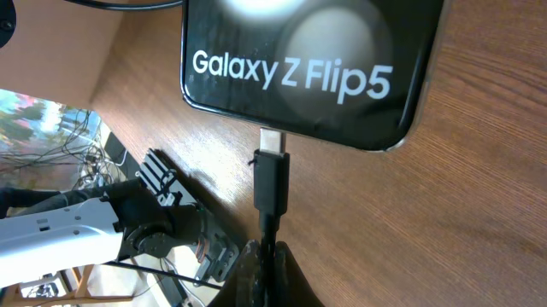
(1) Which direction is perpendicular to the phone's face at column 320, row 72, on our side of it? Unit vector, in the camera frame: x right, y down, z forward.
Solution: [-0.49, 0.16, -0.86]
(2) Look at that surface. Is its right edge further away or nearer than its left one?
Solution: nearer
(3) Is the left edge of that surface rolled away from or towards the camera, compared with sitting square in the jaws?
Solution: away from the camera
